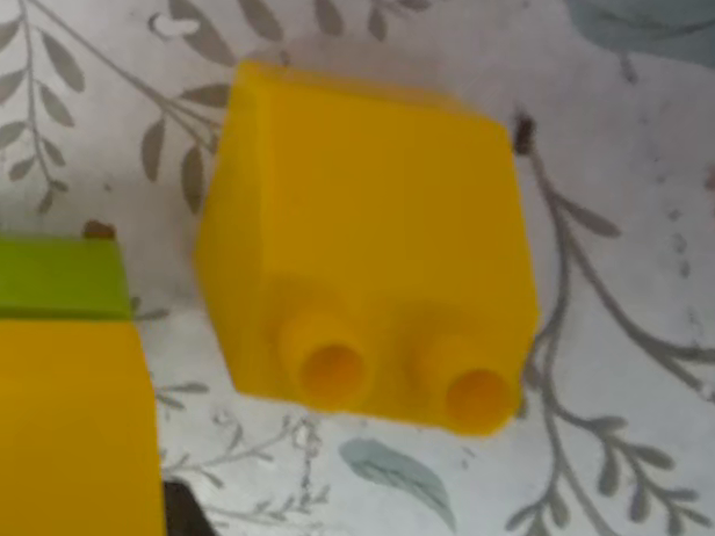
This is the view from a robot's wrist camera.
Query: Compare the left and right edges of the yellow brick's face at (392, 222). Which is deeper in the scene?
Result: Right
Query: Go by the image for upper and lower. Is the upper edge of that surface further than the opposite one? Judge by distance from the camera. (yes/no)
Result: Yes
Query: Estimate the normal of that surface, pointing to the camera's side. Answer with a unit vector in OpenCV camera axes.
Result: [0.45, -0.33, -0.83]
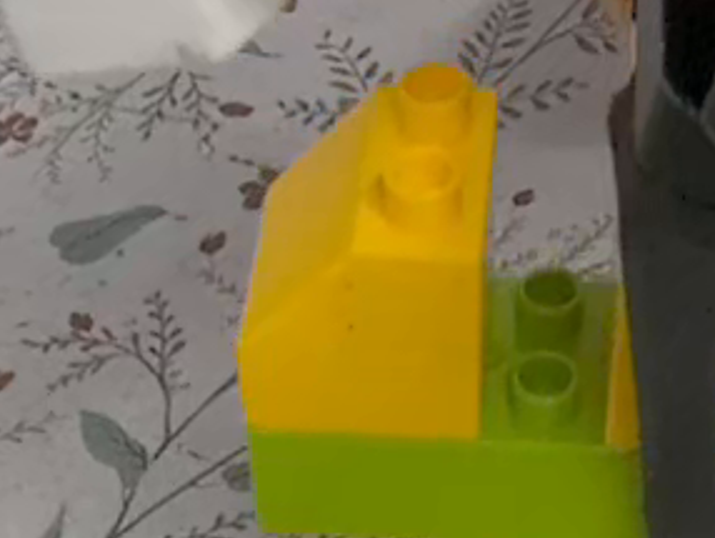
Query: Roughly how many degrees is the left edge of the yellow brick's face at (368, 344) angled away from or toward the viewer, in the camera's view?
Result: 6 deg away
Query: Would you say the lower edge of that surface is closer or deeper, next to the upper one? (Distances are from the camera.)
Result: Deeper
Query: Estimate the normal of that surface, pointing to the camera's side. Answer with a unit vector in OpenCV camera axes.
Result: [-0.09, 0.49, -0.87]
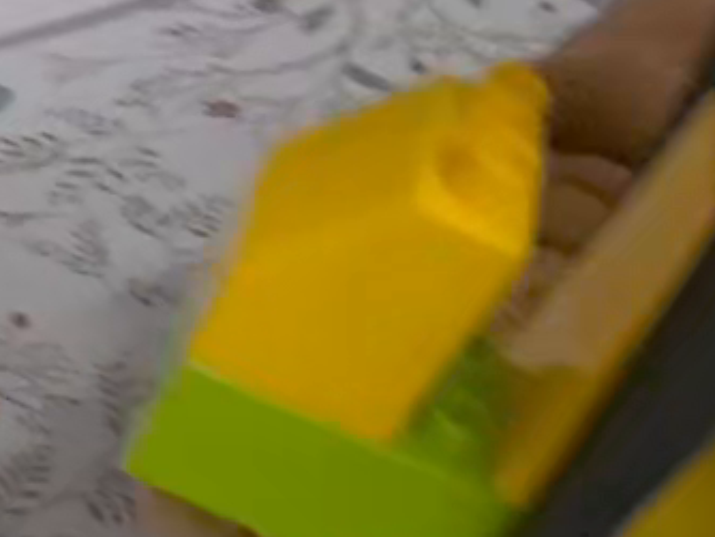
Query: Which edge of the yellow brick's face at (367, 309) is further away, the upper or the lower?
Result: Lower
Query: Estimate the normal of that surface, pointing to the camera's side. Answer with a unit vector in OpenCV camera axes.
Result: [-0.13, 0.46, -0.88]
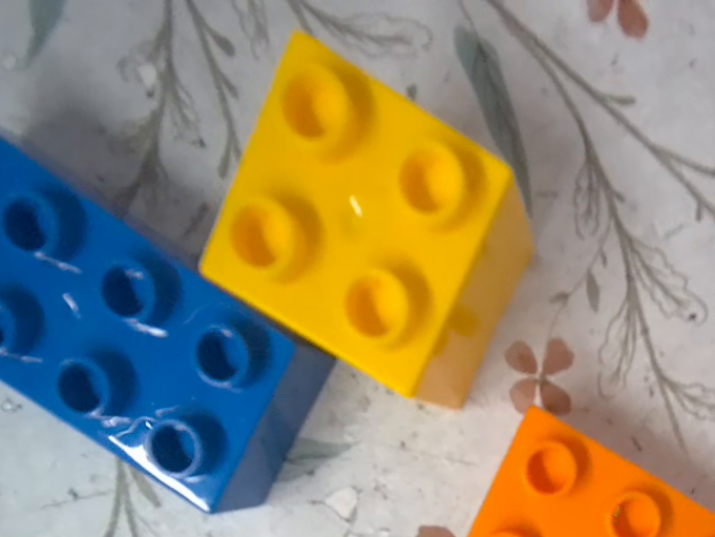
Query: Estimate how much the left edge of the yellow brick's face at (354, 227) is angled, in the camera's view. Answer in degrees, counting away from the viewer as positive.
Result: 18
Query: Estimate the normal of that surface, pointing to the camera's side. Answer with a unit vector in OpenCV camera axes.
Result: [-0.30, -0.16, -0.94]
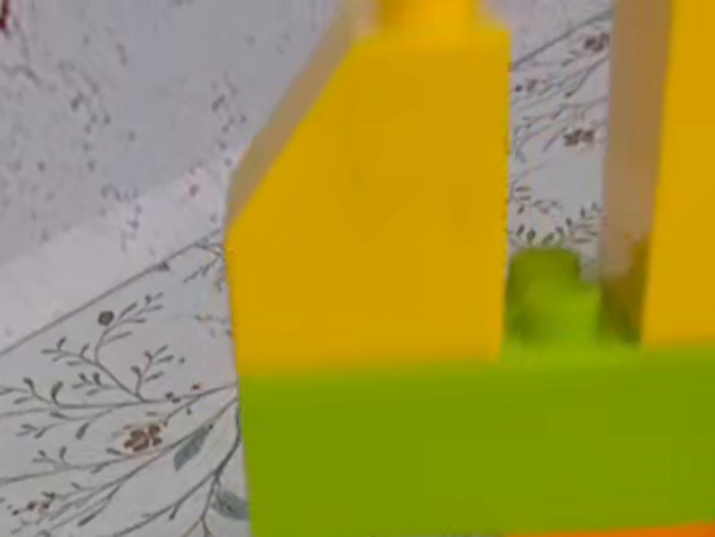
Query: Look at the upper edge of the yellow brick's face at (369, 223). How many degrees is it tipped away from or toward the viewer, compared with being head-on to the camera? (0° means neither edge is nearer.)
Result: 5 deg toward
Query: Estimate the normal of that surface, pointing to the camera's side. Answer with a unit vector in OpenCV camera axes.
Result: [0.02, 0.11, -0.99]
